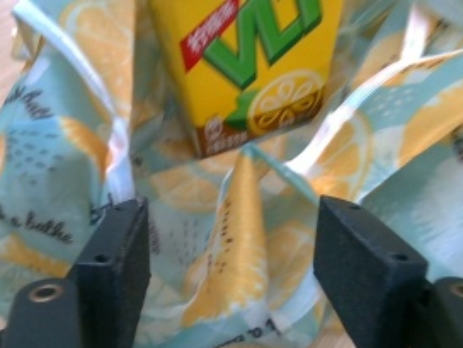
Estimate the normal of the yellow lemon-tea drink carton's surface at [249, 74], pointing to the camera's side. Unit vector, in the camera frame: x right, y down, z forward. (0.41, 0.67, -0.62)
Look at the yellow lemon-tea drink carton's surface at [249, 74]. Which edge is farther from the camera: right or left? right
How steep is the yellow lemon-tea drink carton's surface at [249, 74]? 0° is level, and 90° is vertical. 82 degrees
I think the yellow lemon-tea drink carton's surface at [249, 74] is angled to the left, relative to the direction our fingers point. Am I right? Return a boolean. false
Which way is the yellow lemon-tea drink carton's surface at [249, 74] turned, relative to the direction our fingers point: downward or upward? down
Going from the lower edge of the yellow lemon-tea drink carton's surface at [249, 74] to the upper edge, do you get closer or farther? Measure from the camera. closer
